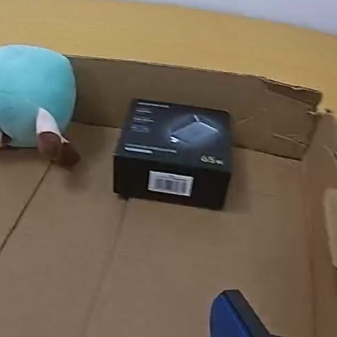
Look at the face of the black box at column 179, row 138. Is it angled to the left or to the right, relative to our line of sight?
right
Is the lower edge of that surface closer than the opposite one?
yes
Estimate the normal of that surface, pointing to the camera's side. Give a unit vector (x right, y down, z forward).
(0.11, -0.77, -0.63)
